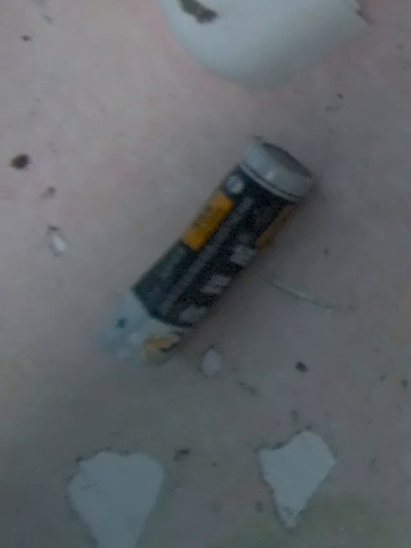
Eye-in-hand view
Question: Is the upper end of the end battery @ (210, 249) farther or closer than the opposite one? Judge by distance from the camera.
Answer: closer

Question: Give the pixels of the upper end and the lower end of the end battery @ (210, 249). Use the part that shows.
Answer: (290, 154) and (119, 358)

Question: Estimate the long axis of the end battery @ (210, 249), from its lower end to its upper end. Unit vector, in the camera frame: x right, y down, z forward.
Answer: (0.49, -0.74, -0.46)

